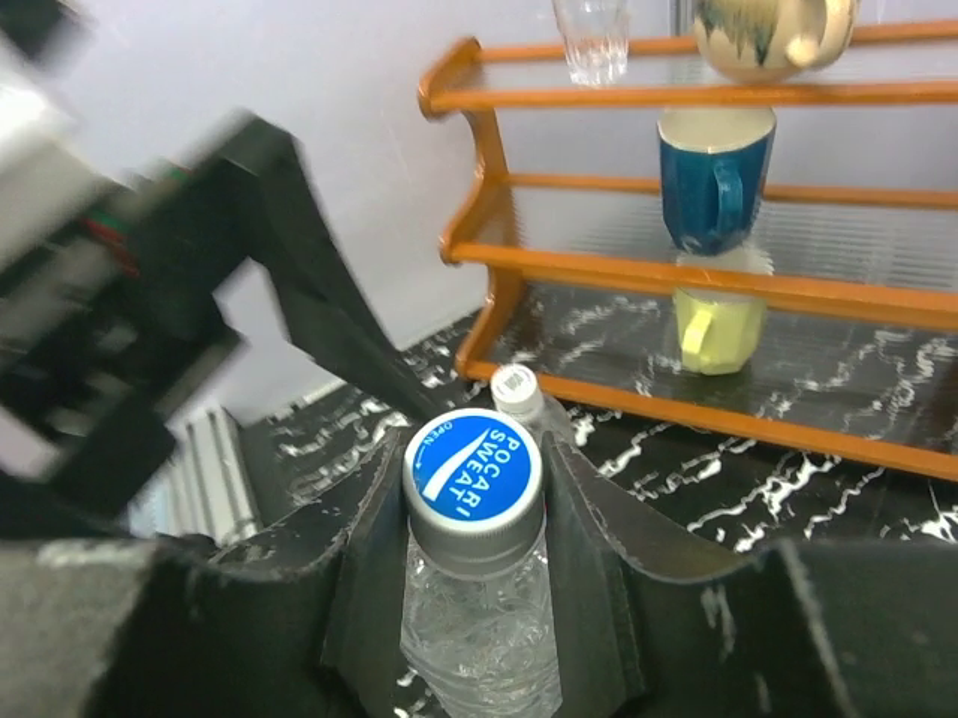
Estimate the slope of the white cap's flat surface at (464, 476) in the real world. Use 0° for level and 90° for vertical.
13 degrees

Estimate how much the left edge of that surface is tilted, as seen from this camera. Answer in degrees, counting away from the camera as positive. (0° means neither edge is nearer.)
5

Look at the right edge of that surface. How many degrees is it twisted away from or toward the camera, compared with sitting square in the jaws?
2 degrees toward

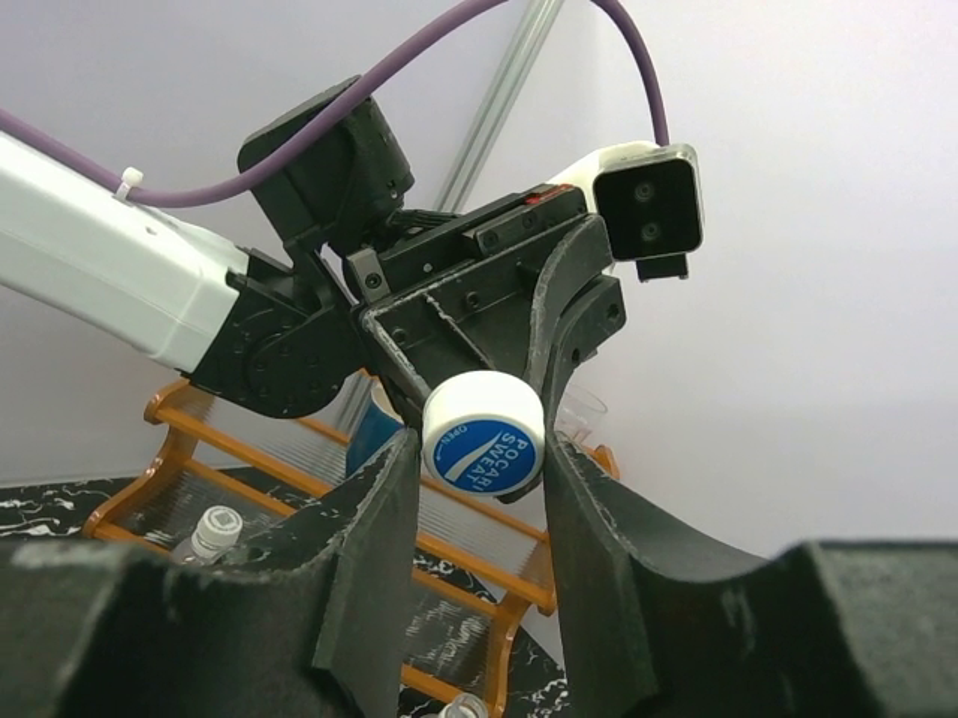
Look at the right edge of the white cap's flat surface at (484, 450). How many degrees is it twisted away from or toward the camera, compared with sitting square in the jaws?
0 degrees

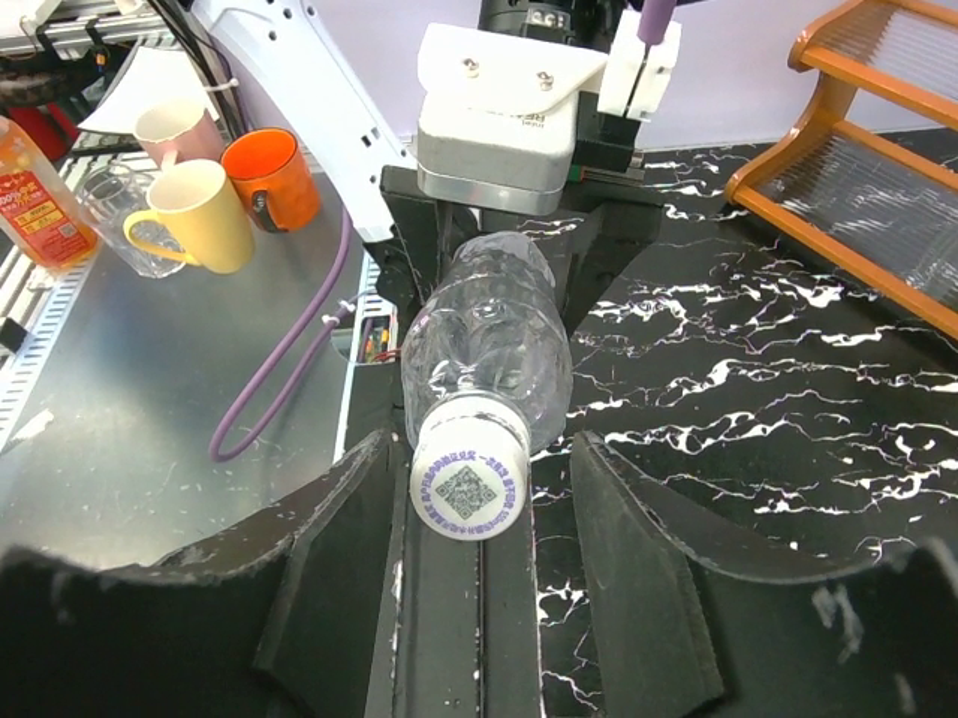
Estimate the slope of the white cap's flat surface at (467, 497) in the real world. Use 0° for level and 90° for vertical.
60 degrees

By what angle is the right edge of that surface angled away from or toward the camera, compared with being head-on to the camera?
3 degrees toward

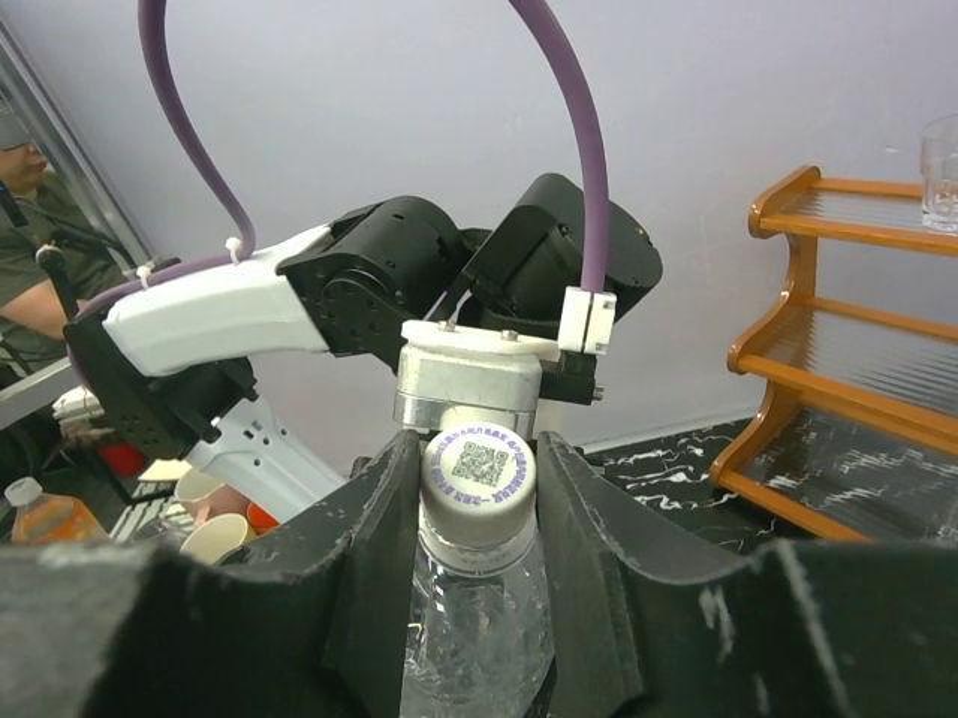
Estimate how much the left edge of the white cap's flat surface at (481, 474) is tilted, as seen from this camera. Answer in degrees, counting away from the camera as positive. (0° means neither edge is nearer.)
-4

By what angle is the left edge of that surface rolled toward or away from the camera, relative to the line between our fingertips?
4 degrees toward

